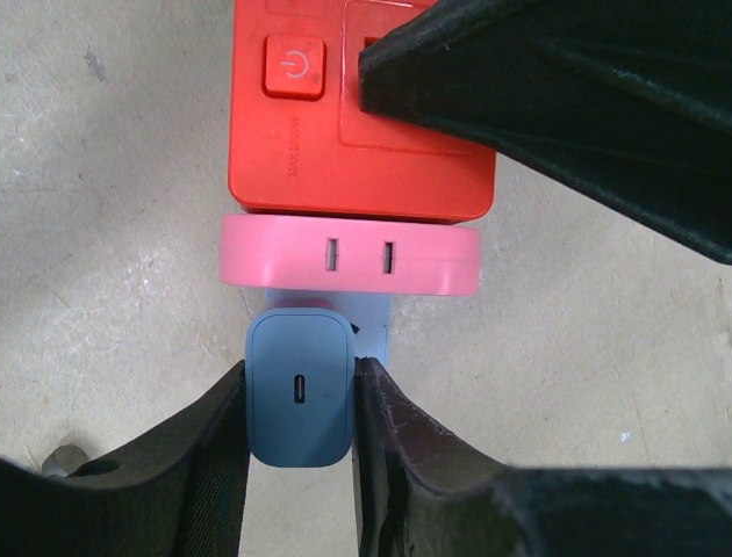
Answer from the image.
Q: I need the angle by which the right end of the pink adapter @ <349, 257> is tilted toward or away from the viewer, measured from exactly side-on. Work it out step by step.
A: Ends: right <480, 261>; left <220, 253>
Axis, left to right (right, down, forward): (0.99, 0.02, 0.16)
Result: away by 7°
